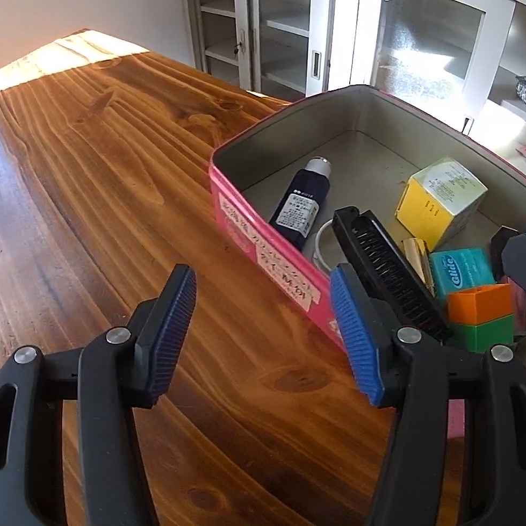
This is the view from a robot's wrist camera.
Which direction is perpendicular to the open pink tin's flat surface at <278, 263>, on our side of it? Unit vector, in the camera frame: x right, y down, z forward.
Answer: (-0.77, 0.56, -0.30)
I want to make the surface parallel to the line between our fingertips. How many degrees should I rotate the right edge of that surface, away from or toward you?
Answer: Turn it away from me by 51 degrees
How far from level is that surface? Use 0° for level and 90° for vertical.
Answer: 88 degrees
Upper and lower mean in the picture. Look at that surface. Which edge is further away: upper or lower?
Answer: Lower
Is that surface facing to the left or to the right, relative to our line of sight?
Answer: Left
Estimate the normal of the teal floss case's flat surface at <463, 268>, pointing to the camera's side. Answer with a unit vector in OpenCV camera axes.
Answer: (0.00, -0.52, -0.85)
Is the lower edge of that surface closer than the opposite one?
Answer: Yes
